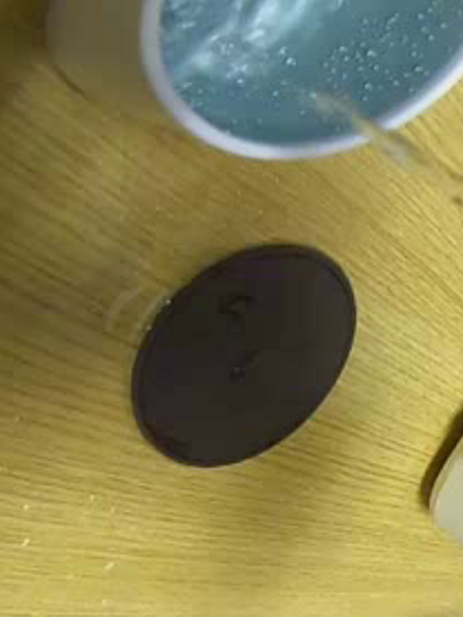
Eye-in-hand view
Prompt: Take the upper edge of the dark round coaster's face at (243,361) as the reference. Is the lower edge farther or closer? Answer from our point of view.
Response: Farther

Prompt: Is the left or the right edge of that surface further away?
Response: Right

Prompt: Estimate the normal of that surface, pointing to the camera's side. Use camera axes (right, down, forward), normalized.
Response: x=0.45, y=0.36, z=-0.82

